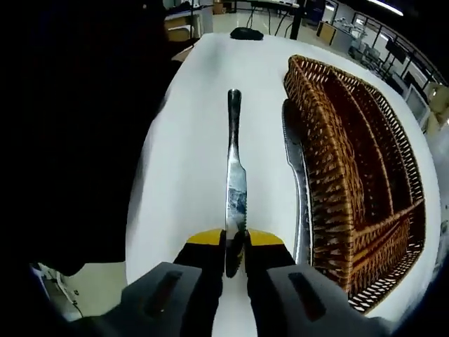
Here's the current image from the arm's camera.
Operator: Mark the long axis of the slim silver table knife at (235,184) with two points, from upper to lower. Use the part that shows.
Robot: (233,89) and (236,277)
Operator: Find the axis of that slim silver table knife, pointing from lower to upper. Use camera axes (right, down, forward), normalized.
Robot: (0.01, -0.91, 0.42)
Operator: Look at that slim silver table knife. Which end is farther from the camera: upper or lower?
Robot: Upper
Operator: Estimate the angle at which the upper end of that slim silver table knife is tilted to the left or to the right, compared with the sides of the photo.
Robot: Left by 1°
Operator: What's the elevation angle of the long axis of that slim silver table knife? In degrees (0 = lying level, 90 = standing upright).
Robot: 2°
